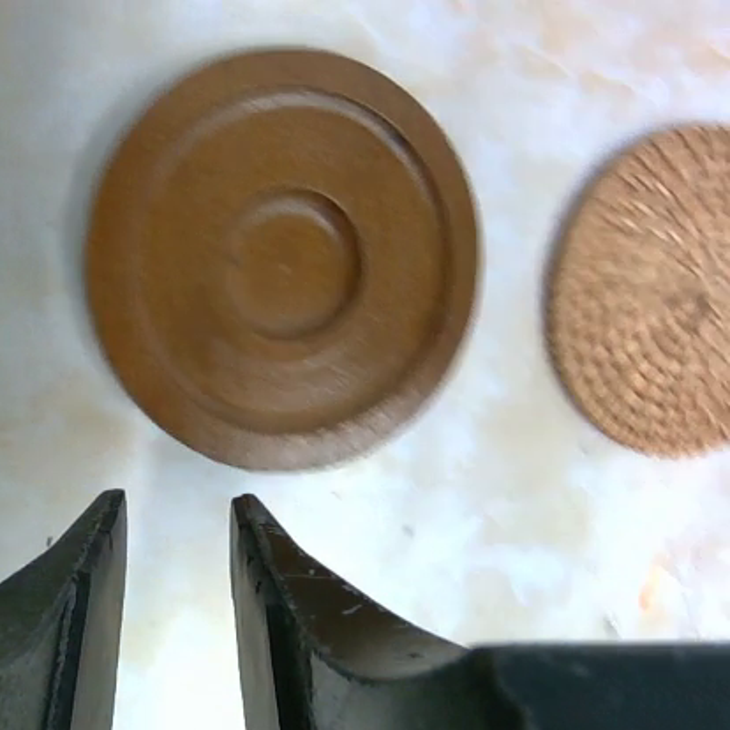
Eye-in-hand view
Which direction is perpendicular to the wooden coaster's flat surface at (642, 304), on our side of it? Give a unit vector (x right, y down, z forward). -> (0.41, 0.05, -0.91)
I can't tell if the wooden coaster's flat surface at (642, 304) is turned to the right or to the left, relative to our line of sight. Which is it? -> Right
